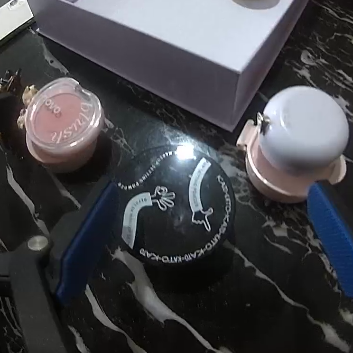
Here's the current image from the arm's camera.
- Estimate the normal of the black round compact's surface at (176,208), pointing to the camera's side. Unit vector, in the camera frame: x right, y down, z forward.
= [-0.08, -0.35, -0.93]
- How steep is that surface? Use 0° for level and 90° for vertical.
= 1°
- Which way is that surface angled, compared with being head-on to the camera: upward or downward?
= Up
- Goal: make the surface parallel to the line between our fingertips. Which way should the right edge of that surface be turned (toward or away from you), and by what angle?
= Turn it 2° toward me
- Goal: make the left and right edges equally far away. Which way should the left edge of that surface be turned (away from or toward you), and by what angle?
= Turn it 5° toward me
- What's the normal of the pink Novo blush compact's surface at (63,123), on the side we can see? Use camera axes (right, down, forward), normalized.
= [-0.12, -0.34, -0.93]
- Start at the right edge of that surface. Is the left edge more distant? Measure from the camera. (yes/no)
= Yes
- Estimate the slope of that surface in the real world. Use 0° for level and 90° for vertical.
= 2°
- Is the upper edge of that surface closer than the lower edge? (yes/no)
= No
